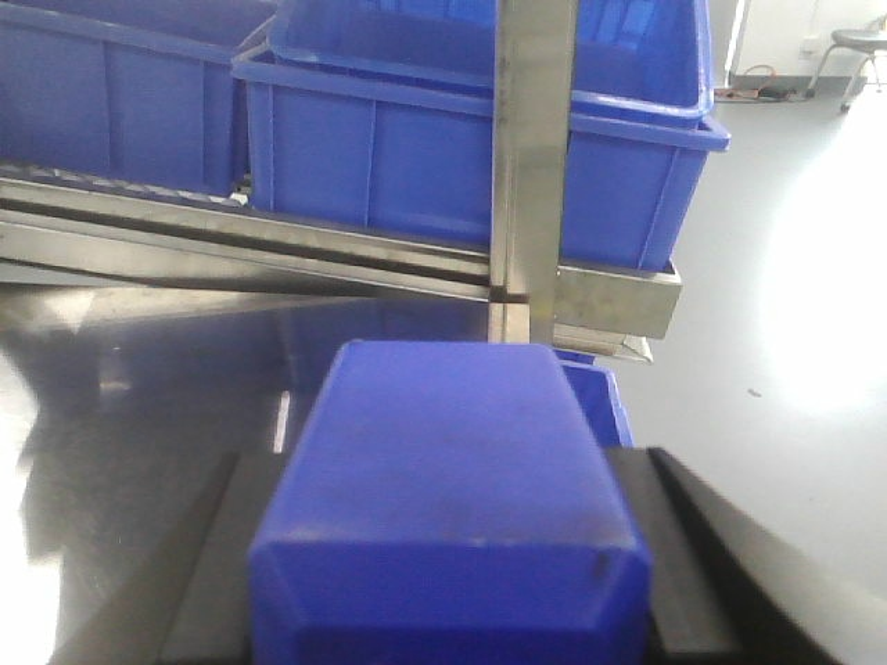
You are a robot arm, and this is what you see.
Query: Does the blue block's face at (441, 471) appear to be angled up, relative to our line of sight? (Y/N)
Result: Y
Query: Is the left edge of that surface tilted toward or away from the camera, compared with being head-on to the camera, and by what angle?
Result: Away by 2 degrees.
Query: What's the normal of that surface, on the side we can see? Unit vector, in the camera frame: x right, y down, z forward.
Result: [-0.02, -0.93, -0.37]
